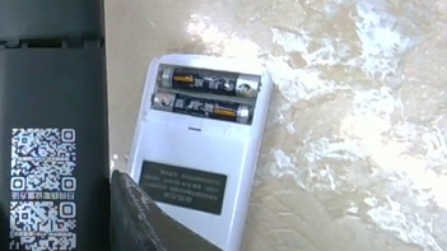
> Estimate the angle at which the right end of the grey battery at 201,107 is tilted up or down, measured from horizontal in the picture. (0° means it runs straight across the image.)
9 deg down
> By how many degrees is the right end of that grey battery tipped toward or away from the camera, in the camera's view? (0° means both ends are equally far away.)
14 deg toward
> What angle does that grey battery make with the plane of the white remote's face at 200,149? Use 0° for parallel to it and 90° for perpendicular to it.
1 deg
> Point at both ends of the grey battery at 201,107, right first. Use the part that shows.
251,115 and 152,99
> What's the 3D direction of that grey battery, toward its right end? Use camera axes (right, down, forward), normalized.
[0.96, 0.18, -0.20]
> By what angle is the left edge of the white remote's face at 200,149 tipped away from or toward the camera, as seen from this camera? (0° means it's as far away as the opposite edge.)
10 deg away
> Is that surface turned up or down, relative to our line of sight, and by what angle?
12 deg up
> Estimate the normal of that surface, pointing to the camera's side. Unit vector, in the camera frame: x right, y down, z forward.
[-0.13, -0.24, -0.96]
